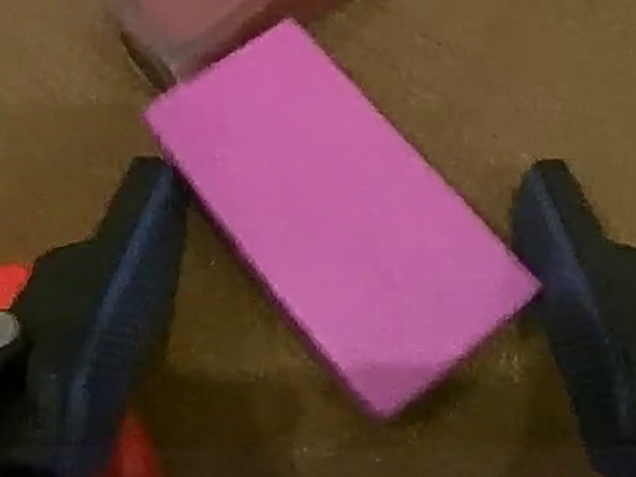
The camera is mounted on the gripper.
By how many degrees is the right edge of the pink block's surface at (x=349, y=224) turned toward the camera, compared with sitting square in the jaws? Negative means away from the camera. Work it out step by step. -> Normal (right, down, forward): x=-0.05, y=-0.29, z=-0.96
Line between the fingertips: x=1.00, y=0.01, z=-0.05
Result: 0
